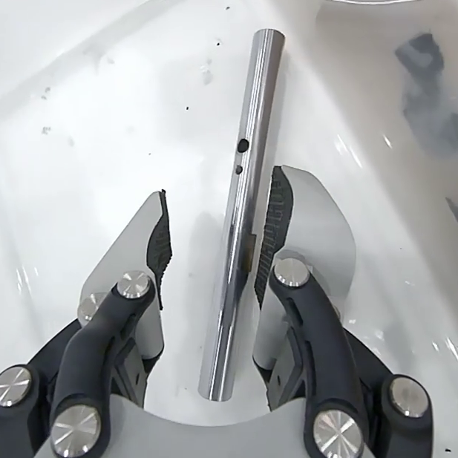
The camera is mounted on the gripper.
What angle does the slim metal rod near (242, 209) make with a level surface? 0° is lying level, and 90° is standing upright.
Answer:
3 deg
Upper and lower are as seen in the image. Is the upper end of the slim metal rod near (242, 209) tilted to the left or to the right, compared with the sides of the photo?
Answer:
Right
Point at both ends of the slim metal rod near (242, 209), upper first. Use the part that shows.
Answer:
(267, 28) and (212, 400)
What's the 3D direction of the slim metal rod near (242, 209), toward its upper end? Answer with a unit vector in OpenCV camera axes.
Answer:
x=0.15, y=-0.99, z=0.03
